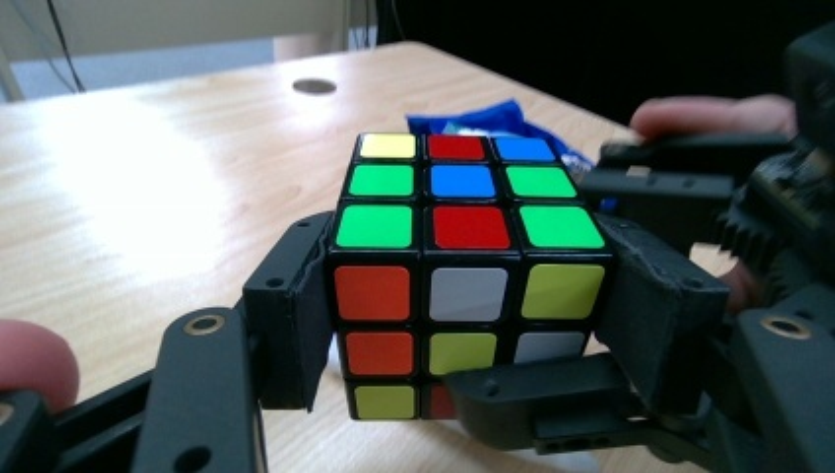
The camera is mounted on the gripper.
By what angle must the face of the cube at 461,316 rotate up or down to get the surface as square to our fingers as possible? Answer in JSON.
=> {"turn": "up", "degrees": 15}
